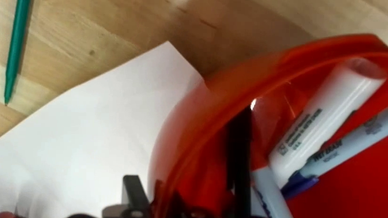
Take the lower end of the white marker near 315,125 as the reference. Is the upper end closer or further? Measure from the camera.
Closer.
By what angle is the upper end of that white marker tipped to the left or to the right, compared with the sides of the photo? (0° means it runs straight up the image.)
Right by 40°.
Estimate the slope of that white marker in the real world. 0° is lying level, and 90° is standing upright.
14°.
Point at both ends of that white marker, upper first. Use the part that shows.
368,60 and 269,180
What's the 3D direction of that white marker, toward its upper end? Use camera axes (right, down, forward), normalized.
x=0.34, y=-0.78, z=-0.53
